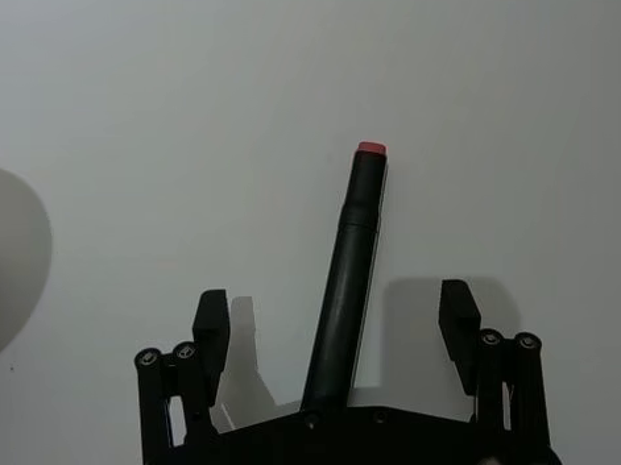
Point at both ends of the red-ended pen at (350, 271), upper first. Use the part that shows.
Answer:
(371, 142) and (326, 414)
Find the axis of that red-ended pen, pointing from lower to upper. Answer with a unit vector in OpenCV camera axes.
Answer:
(0.19, -0.94, 0.28)
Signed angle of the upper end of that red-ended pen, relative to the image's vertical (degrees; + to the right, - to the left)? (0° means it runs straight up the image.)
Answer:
10
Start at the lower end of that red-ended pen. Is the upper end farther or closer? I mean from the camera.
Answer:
farther
